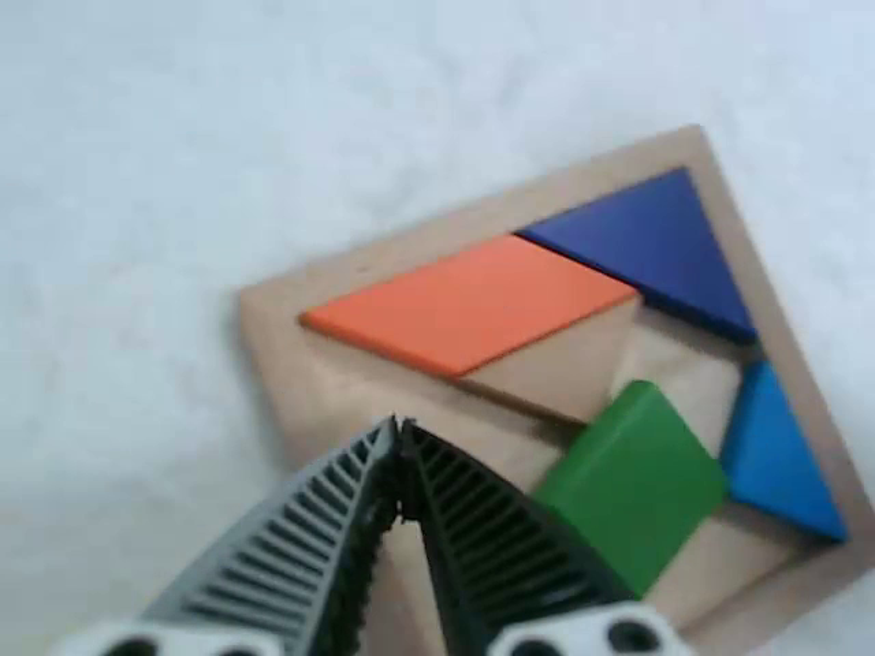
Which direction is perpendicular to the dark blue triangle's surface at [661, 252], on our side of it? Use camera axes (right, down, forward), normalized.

x=0.18, y=-0.20, z=-0.96

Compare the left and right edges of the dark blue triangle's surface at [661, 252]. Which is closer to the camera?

left

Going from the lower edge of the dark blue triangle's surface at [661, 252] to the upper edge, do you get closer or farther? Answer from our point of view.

farther

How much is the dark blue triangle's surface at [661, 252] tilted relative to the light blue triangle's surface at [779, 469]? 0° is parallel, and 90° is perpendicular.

0 degrees

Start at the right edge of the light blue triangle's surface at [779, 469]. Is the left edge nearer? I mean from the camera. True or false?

true

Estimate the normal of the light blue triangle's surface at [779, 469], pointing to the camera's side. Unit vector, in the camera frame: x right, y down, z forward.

x=0.18, y=-0.20, z=-0.96

